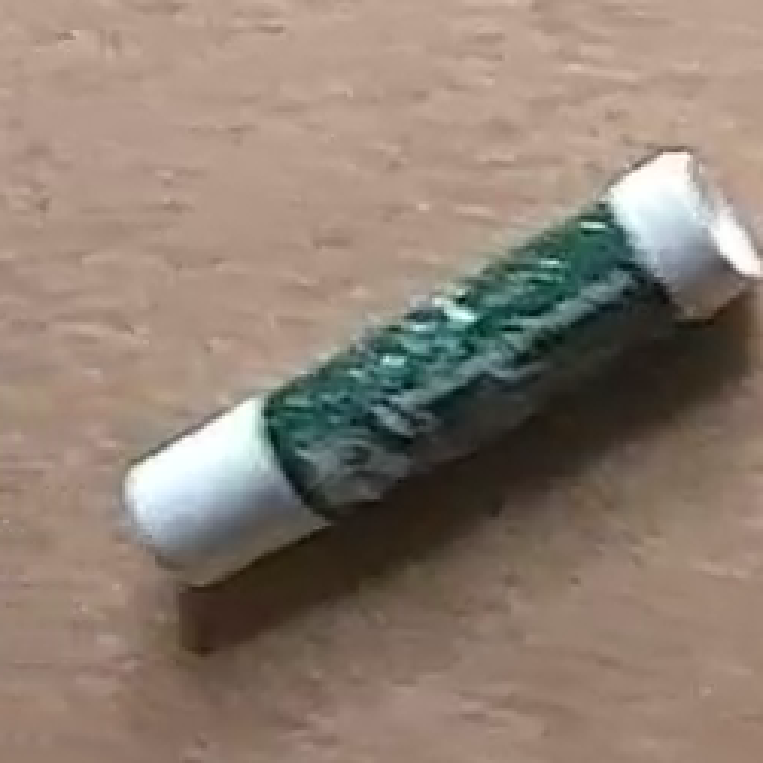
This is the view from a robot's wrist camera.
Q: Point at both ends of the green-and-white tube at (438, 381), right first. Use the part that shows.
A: (727, 202) and (145, 551)
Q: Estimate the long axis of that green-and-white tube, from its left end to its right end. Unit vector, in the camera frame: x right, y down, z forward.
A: x=0.81, y=-0.49, z=-0.33
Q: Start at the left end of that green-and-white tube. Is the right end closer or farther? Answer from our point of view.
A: Closer.
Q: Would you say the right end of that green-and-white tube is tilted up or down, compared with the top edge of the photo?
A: Up.
